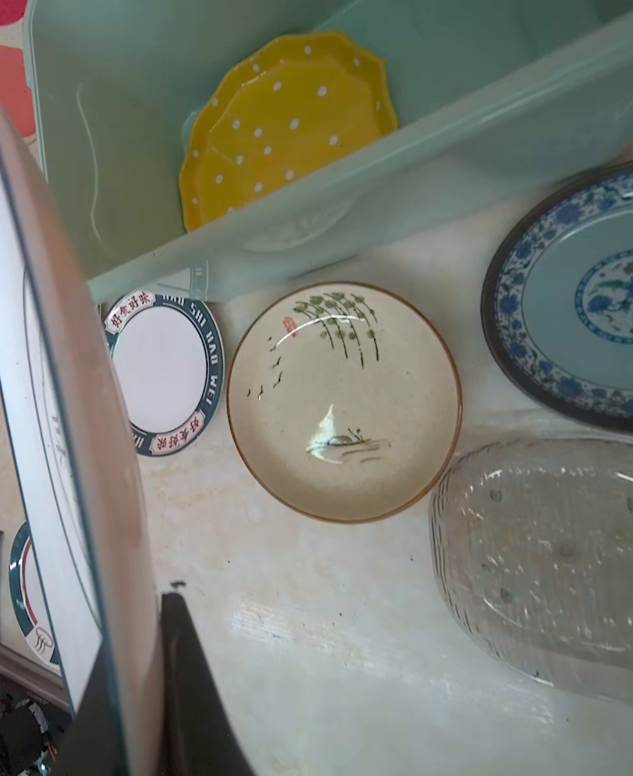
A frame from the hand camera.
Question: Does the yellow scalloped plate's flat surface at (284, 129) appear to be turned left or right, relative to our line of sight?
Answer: Left

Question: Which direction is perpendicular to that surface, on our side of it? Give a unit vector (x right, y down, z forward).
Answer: [-0.30, 0.02, -0.95]

